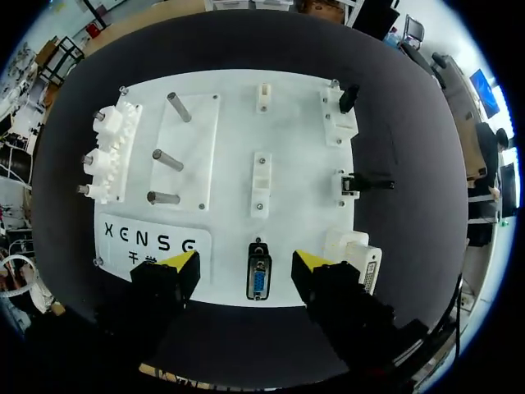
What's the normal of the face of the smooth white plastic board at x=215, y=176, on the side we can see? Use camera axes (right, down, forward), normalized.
(0.10, -0.05, -0.99)
